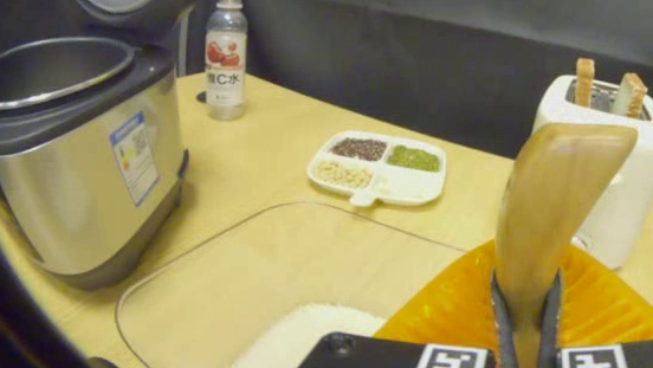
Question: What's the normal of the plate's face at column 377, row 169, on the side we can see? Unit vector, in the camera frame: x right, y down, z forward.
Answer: x=0.02, y=-0.84, z=-0.54

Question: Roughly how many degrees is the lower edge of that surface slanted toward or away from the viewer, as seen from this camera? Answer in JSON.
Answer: {"direction": "toward", "degrees": 60}

